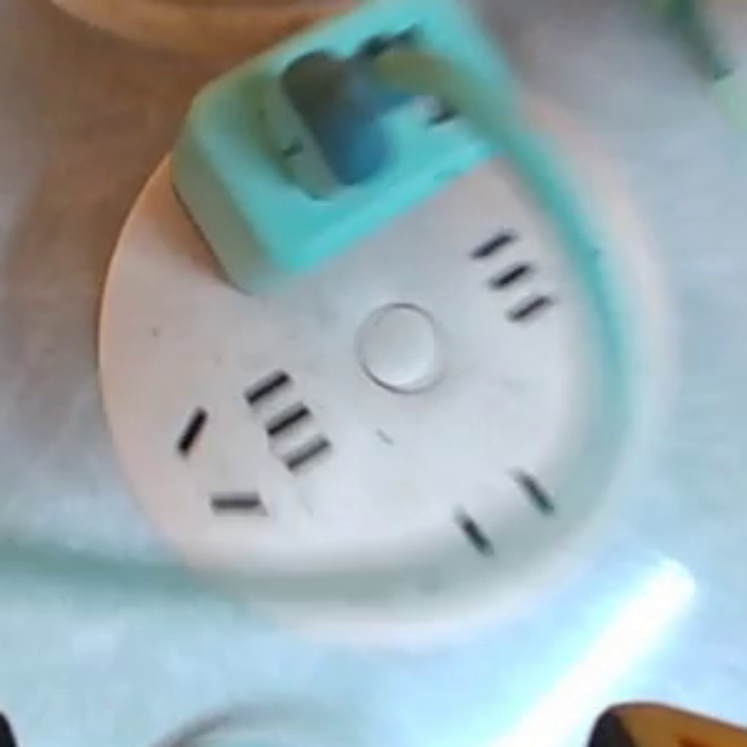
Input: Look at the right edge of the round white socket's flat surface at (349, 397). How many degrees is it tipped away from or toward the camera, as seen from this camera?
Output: away by 11°
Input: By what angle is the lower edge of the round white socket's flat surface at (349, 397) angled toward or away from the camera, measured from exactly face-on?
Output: away by 2°
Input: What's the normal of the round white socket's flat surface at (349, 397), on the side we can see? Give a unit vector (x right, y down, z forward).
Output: [0.22, 0.02, -0.98]
